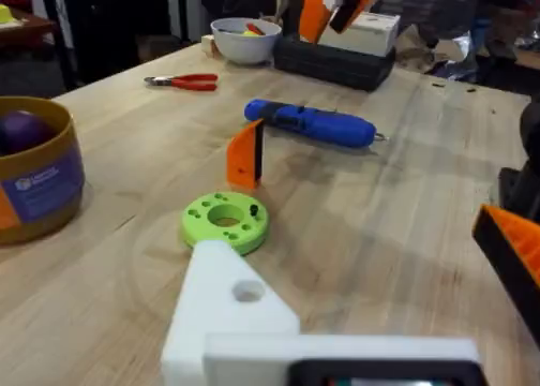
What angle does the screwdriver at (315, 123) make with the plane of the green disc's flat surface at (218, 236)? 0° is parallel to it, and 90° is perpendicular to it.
1°

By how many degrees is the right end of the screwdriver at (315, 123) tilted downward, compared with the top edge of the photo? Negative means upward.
14

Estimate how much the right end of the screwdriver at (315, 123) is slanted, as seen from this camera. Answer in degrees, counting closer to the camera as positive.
16

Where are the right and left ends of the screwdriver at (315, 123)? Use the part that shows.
(384, 140) and (245, 106)

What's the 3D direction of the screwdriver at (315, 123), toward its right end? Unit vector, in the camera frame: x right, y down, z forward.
x=0.90, y=0.28, z=-0.33

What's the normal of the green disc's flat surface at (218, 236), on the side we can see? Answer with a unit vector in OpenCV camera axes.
x=0.05, y=-0.80, z=-0.59

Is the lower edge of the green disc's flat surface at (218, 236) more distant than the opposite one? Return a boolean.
false

